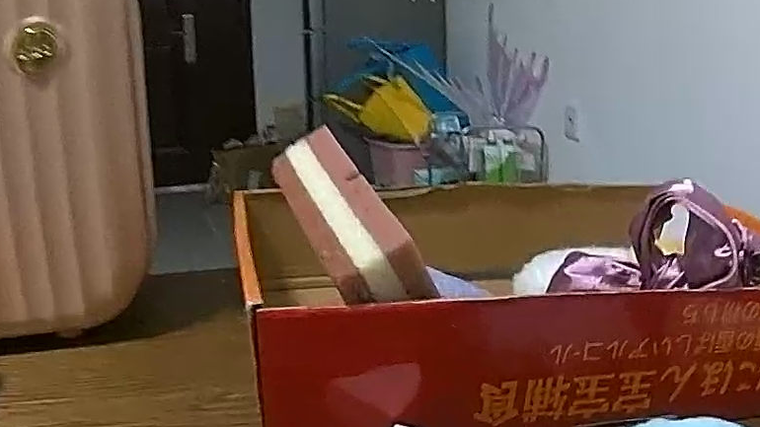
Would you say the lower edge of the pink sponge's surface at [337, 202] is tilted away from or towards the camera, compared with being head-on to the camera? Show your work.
Normal (right, down, forward): (-0.32, -0.72, -0.62)
Result: Towards.
